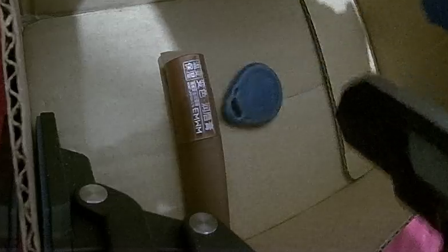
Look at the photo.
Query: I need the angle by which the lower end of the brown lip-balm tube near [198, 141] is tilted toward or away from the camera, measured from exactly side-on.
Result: Away by 5°.
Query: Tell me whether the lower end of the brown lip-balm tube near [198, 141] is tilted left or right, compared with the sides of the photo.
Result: Right.
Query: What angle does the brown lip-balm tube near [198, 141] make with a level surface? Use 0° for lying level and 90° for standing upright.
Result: 3°.
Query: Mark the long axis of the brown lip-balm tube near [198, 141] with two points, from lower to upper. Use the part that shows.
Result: [208, 228] and [182, 54]
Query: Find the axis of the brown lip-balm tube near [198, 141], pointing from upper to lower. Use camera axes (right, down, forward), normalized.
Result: (0.20, 0.98, 0.06)
